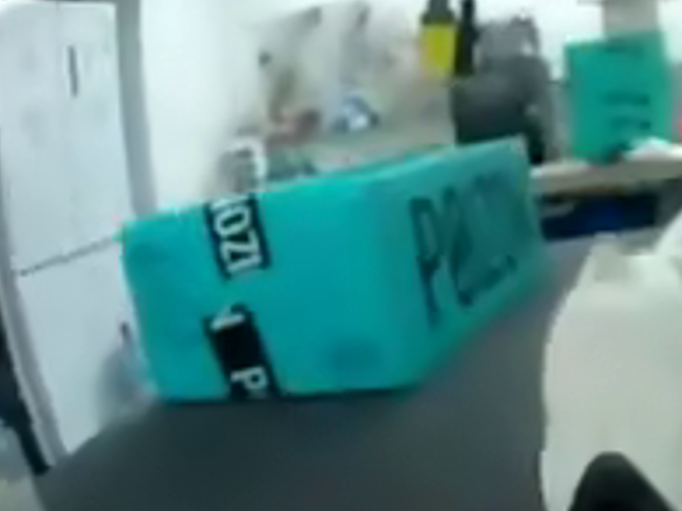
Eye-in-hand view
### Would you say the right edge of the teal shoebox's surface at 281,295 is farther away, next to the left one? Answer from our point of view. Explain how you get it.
Normal (right, down, forward): (-0.48, 0.23, -0.85)
Result: no

